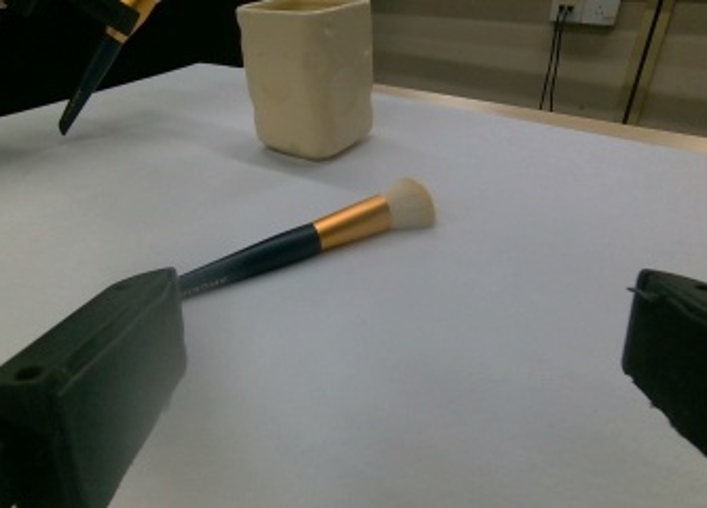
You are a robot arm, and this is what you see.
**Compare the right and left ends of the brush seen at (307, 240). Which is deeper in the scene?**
Right

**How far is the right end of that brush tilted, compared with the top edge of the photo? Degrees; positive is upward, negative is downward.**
21

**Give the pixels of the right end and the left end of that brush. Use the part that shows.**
(429, 194) and (179, 288)

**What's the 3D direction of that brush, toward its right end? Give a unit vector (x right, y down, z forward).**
x=0.88, y=-0.35, z=0.31

